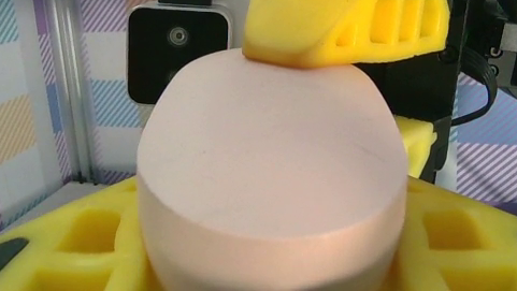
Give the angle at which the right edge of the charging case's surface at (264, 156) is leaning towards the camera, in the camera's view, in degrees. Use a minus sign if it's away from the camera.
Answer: -5
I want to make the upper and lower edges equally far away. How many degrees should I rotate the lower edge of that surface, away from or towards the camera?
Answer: turn it 48° away from the camera
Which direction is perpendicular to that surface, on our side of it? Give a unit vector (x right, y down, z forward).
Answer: x=0.05, y=-0.76, z=-0.65
